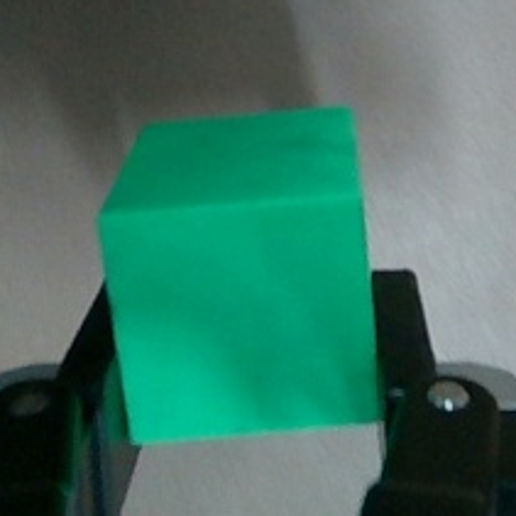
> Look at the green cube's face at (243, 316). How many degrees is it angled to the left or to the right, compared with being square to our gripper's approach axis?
0 deg.
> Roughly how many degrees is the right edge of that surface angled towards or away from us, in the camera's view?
Towards us by 4 deg.
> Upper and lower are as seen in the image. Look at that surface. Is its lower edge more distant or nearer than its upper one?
More distant.
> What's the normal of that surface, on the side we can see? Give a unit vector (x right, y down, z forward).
x=-0.05, y=0.36, z=-0.93
